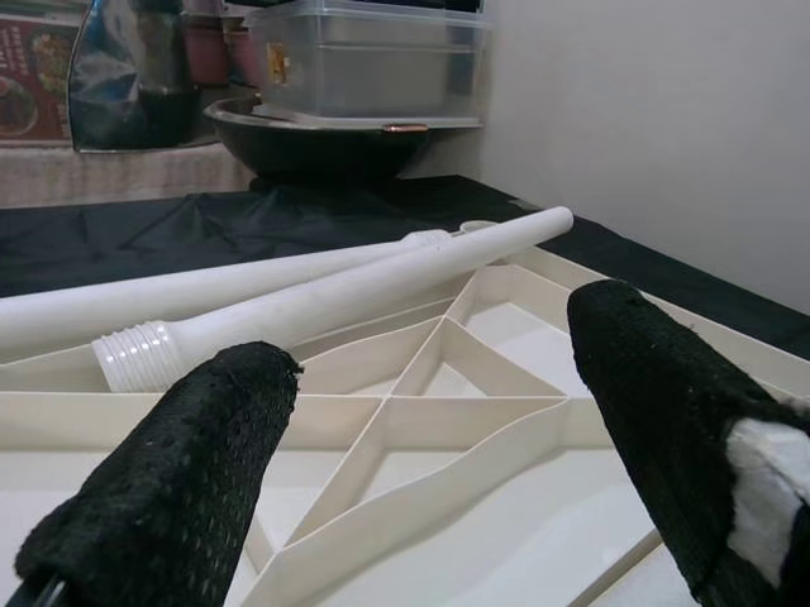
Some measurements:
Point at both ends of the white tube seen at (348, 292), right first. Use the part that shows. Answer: (573, 218) and (103, 376)
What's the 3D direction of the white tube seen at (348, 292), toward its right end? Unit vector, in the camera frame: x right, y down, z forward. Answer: [0.73, -0.28, 0.62]
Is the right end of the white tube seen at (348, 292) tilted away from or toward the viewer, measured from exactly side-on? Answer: Away
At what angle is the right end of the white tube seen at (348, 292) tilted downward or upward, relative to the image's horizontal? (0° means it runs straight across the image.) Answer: 19 deg up
